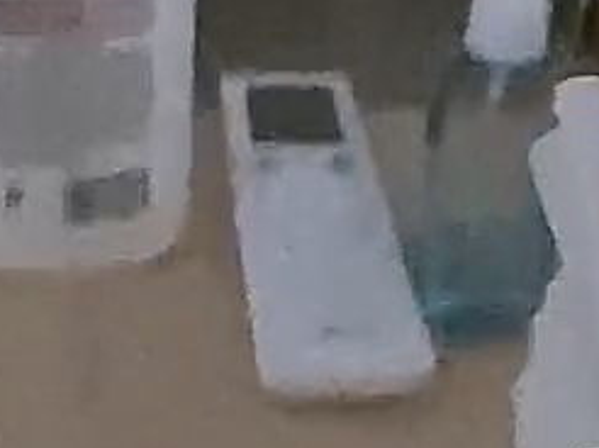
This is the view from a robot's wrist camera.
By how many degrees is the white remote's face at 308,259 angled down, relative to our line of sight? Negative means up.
-58
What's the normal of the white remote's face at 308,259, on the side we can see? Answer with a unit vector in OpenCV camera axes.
x=0.04, y=-0.86, z=-0.51
